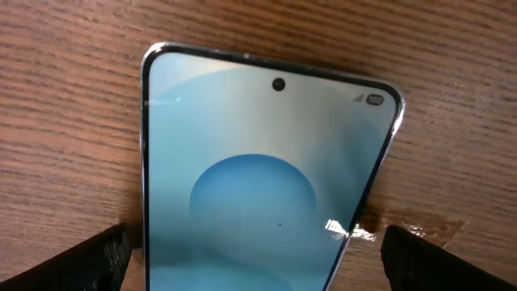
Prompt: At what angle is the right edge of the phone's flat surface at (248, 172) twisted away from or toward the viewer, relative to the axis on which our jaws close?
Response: 4° away

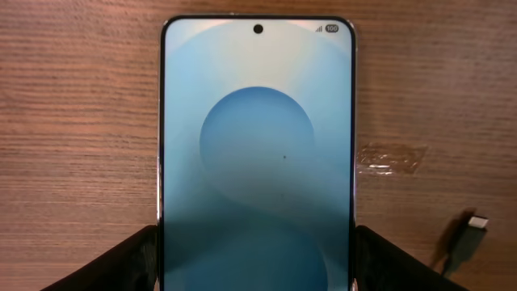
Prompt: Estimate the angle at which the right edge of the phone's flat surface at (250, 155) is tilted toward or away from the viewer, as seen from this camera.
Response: 0°

